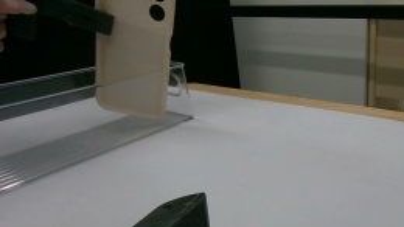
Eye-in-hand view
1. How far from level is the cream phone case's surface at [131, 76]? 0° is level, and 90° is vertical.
68°
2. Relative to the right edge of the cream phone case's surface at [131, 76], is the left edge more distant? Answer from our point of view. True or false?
true
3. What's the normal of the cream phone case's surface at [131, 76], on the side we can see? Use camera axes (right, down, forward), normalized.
[-0.37, -0.03, -0.93]
